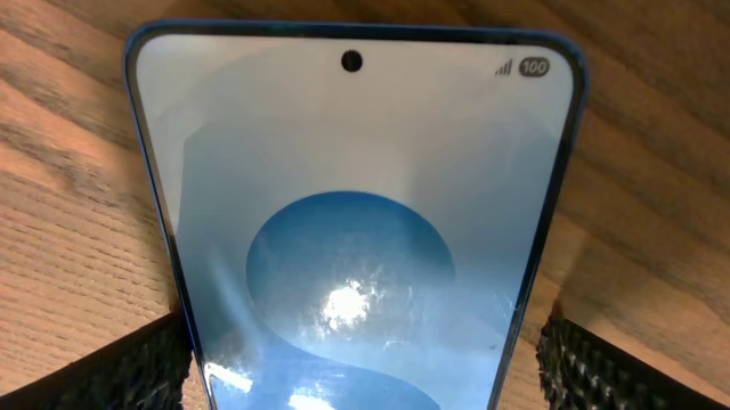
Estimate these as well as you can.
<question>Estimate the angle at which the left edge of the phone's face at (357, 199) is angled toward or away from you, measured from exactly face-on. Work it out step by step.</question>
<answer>Normal (right, down, forward): (-0.02, 0.43, -0.91)
Result: Away by 2°.</answer>
